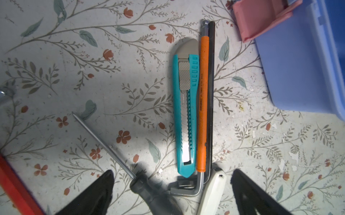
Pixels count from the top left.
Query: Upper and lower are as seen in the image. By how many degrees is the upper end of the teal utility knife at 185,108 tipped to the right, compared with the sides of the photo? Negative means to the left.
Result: 1
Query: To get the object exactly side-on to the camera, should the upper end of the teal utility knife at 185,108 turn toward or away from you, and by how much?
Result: turn it away from me by 6 deg
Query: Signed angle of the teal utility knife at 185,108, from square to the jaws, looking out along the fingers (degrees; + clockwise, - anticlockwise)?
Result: 0
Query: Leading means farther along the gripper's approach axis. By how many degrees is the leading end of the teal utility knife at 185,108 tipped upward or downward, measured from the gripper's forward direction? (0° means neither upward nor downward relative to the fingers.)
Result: up by 68 deg
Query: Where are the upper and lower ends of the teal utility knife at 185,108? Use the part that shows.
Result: 186,39 and 185,177
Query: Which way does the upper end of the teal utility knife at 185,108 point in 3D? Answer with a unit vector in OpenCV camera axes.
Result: x=0.00, y=-1.00, z=-0.08
